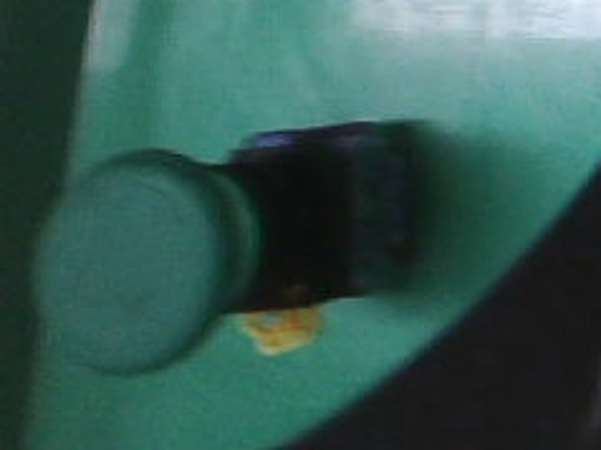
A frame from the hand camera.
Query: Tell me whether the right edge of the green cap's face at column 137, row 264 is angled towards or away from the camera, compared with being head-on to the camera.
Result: towards the camera
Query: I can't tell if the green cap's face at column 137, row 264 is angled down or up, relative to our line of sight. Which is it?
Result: down
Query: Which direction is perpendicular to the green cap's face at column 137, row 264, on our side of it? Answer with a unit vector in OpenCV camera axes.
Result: (-0.44, 0.17, -0.88)
